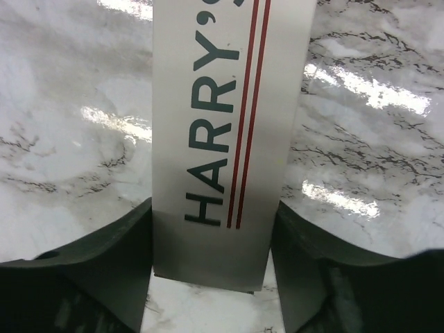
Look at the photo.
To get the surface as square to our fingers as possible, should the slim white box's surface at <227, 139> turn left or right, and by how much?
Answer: Turn it 6 degrees right
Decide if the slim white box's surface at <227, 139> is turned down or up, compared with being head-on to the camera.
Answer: Down
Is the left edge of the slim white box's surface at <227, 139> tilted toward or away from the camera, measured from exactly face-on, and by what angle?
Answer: 5 degrees away from the camera
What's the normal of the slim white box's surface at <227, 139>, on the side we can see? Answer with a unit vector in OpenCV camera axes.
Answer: [-0.10, 0.31, -0.94]
